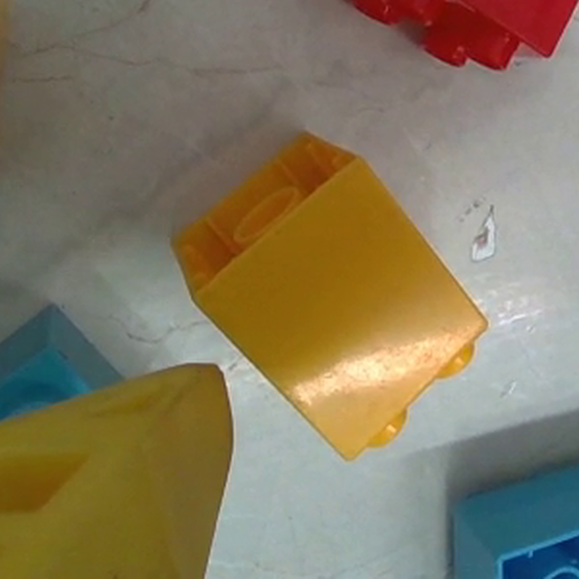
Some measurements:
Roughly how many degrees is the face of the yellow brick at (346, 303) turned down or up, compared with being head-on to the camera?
down by 19°
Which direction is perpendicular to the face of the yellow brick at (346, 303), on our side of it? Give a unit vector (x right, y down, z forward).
x=0.24, y=0.30, z=-0.92
